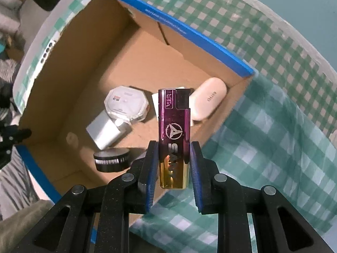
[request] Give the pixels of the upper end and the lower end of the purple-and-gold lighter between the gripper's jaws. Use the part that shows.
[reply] (x=174, y=88) and (x=173, y=188)
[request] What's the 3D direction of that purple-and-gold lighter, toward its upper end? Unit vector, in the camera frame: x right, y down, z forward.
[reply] x=0.00, y=-0.99, z=-0.16
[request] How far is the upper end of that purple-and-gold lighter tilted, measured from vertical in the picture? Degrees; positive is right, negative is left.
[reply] 0
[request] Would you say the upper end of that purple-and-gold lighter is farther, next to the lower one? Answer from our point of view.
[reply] No.
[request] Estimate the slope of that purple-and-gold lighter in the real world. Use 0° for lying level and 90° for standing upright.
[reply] 4°.
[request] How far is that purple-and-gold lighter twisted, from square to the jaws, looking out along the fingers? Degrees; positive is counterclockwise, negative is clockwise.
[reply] 0
